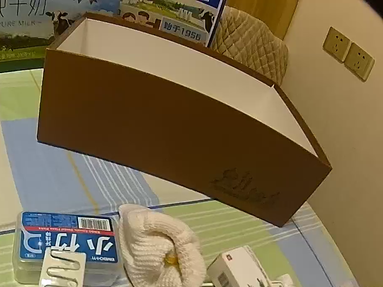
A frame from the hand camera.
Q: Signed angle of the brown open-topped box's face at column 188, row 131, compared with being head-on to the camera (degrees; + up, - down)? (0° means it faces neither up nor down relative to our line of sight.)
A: -31
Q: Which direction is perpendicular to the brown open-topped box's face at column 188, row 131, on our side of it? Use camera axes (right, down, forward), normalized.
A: (0.05, 0.54, -0.84)
